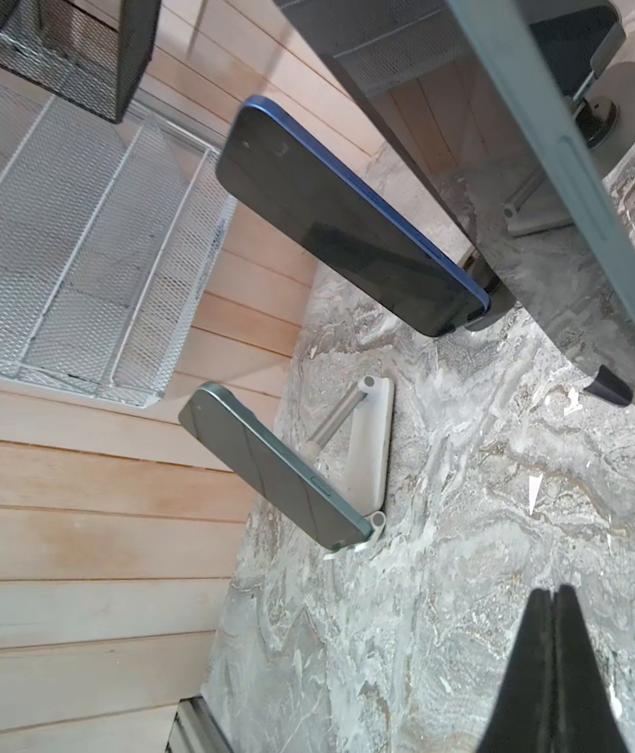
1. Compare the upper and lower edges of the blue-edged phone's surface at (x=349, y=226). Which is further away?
Lower
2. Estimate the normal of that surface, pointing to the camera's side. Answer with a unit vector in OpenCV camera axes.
[-0.42, 0.83, -0.35]
